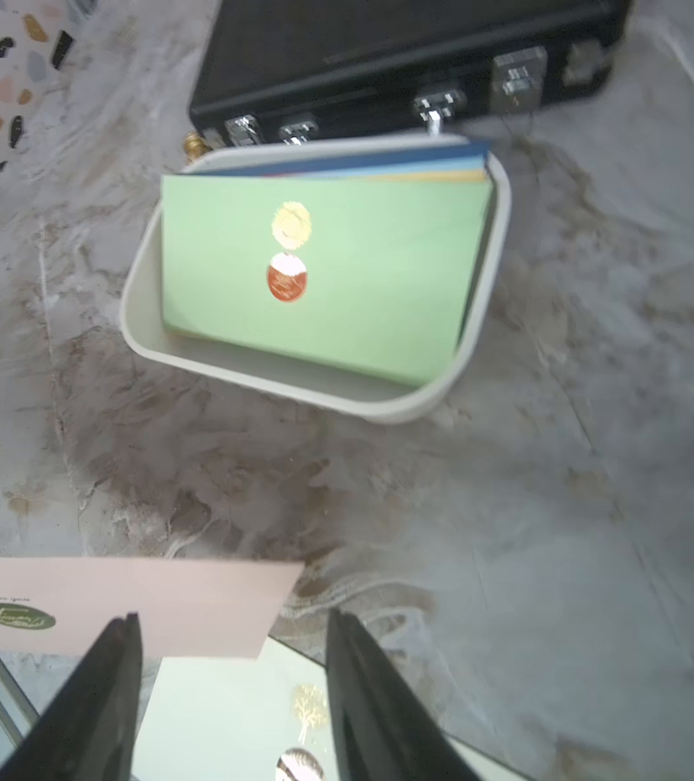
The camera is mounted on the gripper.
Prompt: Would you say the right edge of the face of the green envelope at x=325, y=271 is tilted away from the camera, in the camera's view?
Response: no

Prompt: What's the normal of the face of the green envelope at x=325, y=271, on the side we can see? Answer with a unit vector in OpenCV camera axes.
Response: x=-0.31, y=0.29, z=-0.90

